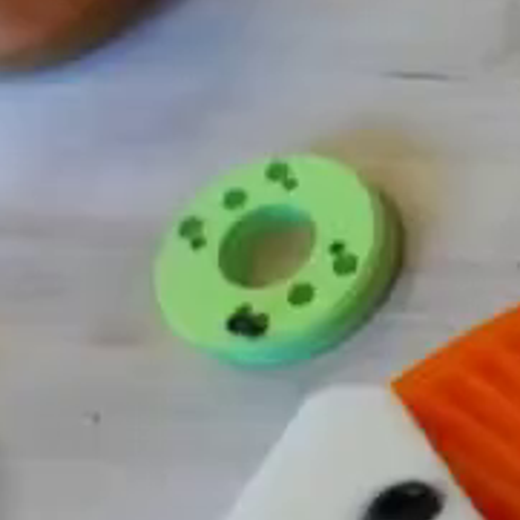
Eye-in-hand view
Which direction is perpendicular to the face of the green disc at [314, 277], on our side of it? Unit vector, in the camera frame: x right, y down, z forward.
[-0.47, -0.42, -0.78]

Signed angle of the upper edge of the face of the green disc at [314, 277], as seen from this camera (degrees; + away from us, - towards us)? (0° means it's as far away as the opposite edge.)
27

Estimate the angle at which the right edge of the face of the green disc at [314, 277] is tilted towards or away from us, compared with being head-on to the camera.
29° towards

